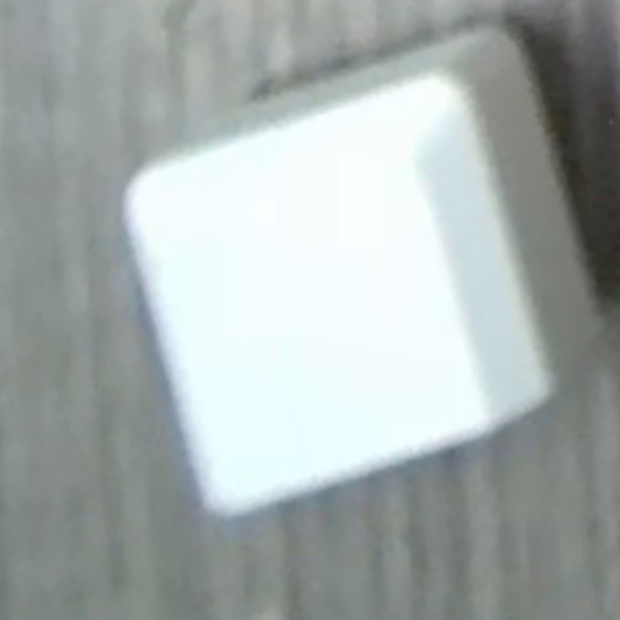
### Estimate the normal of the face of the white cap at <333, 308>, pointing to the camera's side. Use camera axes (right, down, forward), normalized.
(-0.45, 0.44, -0.78)

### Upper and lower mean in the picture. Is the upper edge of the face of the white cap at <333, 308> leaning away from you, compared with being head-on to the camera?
No.

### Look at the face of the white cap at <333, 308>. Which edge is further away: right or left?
Left.

